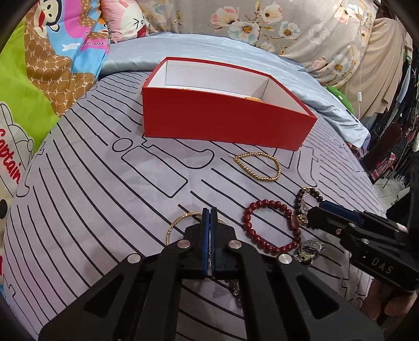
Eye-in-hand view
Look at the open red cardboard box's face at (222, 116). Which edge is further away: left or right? The right edge
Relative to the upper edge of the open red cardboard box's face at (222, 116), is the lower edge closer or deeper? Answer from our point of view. Deeper
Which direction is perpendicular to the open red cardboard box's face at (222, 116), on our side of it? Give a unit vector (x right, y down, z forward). [0.08, 0.79, -0.60]
